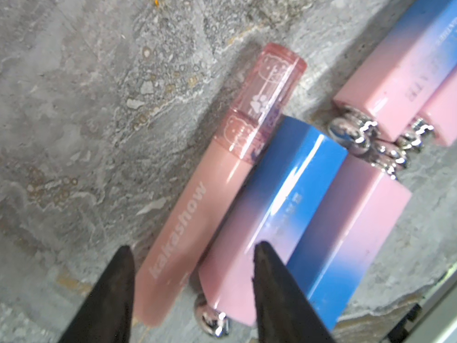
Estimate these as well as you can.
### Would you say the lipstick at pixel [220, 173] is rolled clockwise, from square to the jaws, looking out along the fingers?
yes

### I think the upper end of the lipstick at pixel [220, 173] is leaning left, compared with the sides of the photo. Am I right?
no

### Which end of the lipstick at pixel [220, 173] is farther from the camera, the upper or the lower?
lower

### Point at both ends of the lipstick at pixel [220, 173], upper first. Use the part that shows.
[288, 49] and [138, 319]

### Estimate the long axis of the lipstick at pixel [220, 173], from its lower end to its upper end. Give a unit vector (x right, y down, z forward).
[0.52, -0.84, -0.15]

